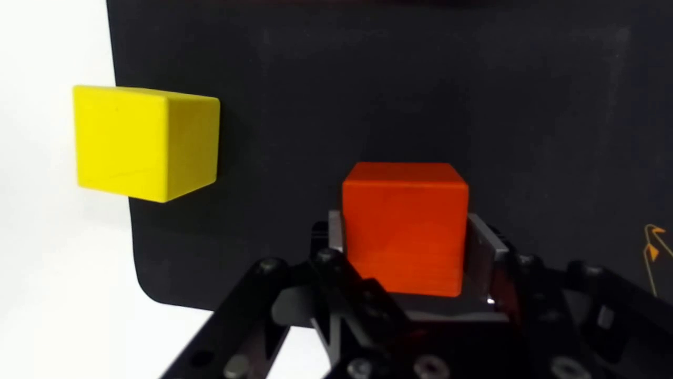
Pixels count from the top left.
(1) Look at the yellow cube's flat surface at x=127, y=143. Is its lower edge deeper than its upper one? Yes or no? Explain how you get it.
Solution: Normal (right, down, forward): [-0.20, 0.23, -0.95]
Result: yes
